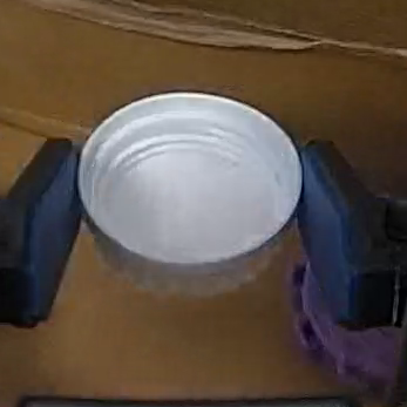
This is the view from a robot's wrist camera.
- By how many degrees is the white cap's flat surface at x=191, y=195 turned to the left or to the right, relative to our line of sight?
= 0 deg
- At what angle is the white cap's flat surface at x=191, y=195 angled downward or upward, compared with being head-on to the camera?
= 35 deg up
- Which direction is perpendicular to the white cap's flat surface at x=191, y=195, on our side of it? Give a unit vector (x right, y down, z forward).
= (0.00, -0.57, -0.82)
